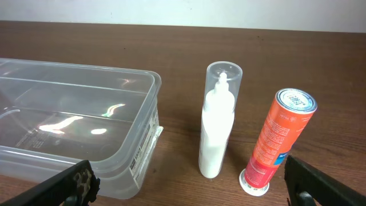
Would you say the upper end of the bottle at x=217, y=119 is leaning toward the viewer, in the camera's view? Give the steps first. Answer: Ends: upper x=225, y=61; lower x=208, y=178
Axis, lower to upper (right, down, forward): x=0.01, y=-0.81, z=-0.58
Result: yes
